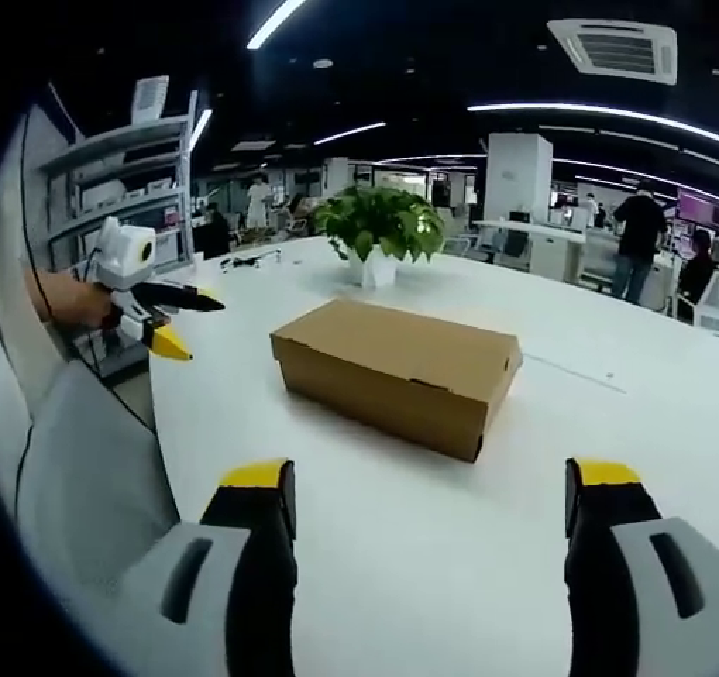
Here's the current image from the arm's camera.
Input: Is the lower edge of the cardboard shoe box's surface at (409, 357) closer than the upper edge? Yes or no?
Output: yes
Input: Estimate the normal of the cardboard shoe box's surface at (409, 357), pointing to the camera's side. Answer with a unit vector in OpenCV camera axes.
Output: (-0.07, -0.89, -0.45)
